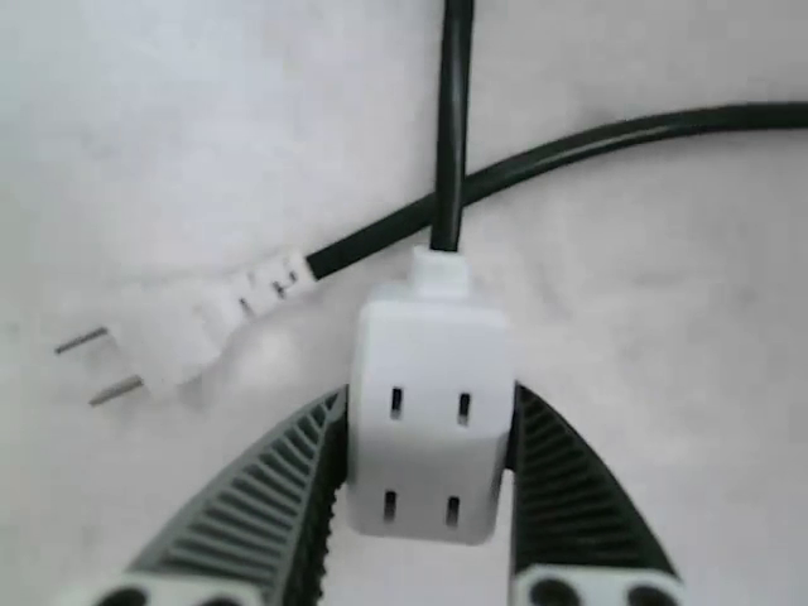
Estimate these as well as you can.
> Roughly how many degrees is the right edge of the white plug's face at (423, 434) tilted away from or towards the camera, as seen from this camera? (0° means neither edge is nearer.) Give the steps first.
Normal (right, down, forward): (-0.10, 0.18, -0.98)
Result: 4° towards
